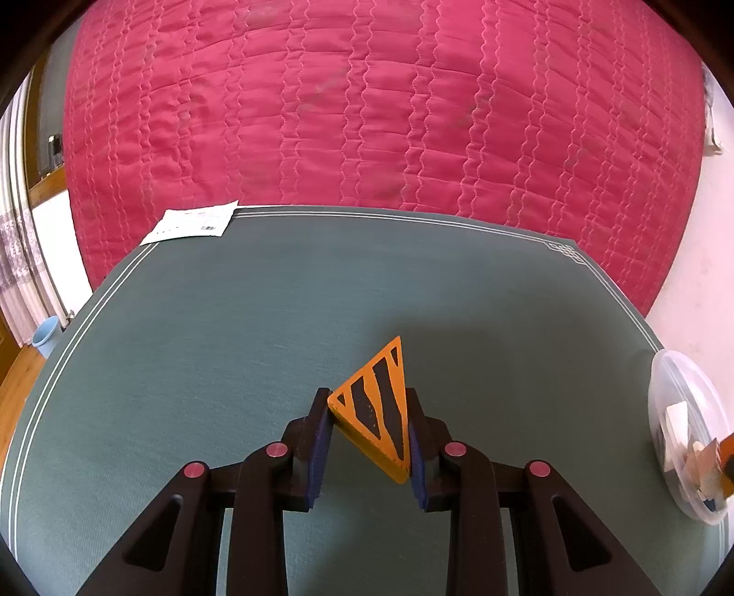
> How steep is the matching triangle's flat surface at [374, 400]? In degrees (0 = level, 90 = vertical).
8°
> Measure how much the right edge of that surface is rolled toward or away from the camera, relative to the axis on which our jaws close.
3° away
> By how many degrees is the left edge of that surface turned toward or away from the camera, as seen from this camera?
5° toward
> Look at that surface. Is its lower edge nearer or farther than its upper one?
nearer
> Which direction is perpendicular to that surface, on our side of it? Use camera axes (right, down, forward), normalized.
x=0.06, y=-0.70, z=-0.71
